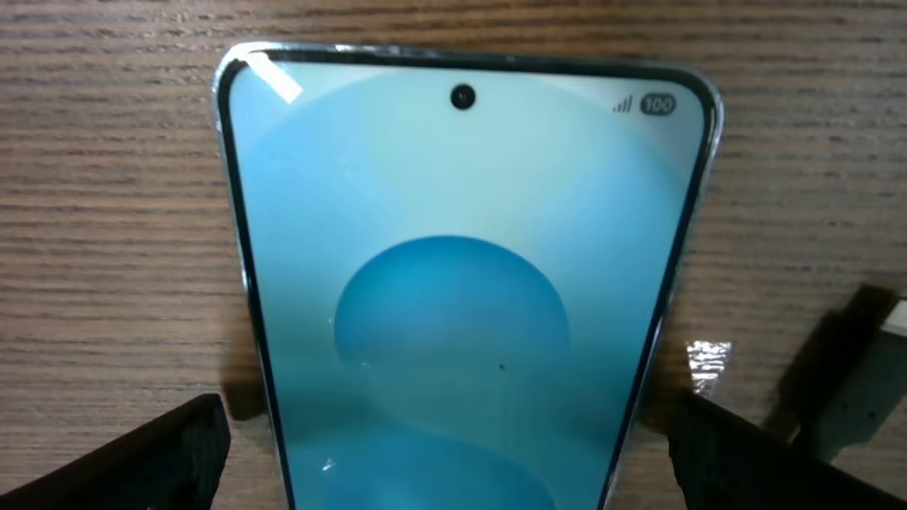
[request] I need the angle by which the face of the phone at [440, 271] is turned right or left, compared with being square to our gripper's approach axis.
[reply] 1 degree left
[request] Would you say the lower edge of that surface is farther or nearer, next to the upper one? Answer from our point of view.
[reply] farther
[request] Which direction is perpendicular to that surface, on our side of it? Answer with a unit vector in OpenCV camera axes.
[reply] (-0.02, 0.42, -0.91)
